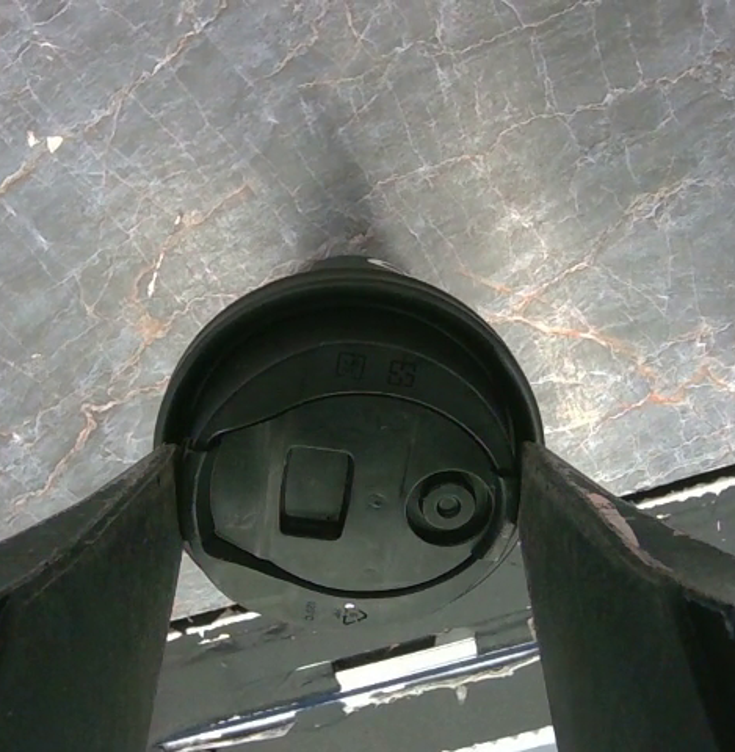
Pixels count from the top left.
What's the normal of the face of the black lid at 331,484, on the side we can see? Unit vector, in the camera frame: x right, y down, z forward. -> x=0.05, y=0.35, z=-0.94
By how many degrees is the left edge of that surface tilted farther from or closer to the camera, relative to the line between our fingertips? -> 2° closer.
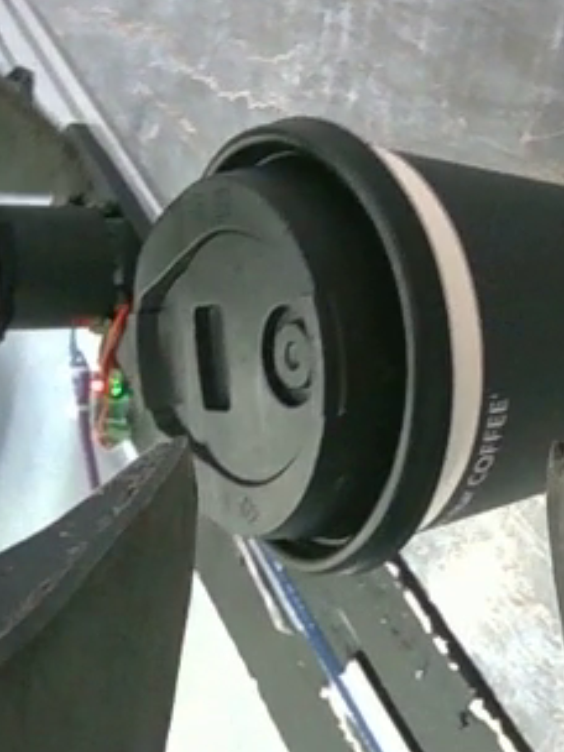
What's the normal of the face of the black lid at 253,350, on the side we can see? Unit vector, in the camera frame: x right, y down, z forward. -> x=-0.84, y=0.11, z=-0.53
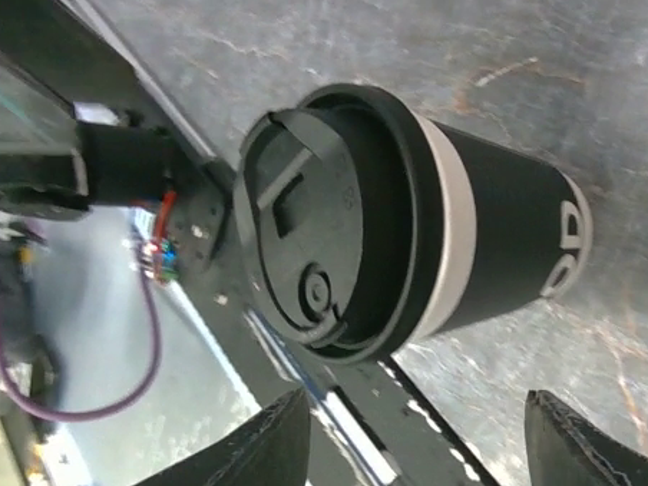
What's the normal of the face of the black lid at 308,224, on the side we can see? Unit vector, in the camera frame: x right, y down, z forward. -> x=-0.81, y=0.04, z=-0.59
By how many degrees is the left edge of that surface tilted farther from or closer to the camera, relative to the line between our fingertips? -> 45° farther.
